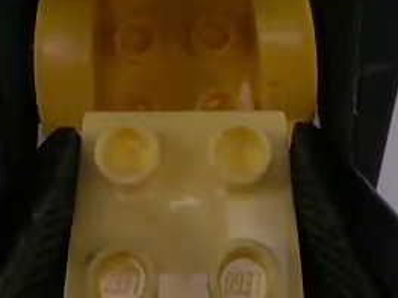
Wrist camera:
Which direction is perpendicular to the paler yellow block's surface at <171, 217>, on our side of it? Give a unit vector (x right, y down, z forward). x=0.03, y=-0.20, z=-0.98
